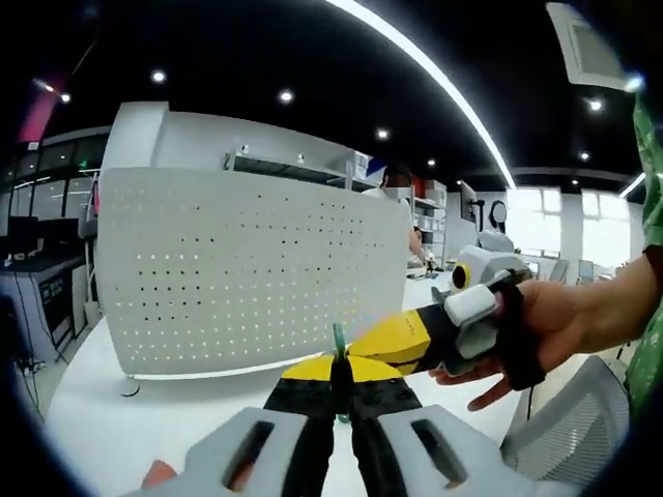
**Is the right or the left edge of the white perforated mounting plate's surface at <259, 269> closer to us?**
The left edge

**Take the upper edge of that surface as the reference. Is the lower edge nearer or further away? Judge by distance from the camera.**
Further away

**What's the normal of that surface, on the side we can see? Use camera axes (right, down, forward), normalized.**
(0.56, 0.09, -0.82)

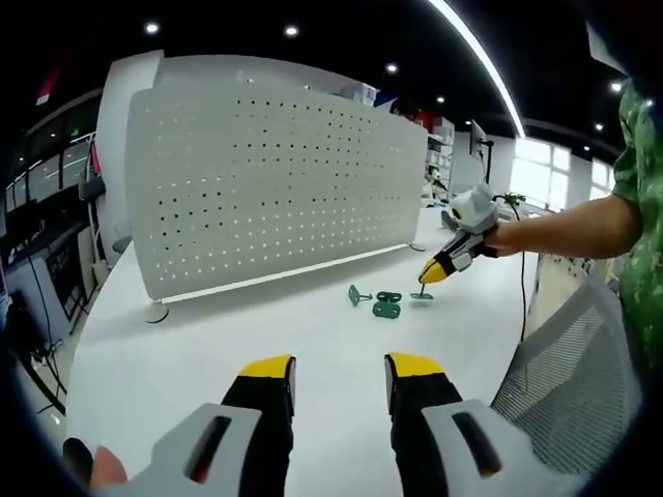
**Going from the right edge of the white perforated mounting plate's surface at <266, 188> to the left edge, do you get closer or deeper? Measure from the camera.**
Closer

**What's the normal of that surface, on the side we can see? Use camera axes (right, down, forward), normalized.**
(0.55, 0.33, -0.76)

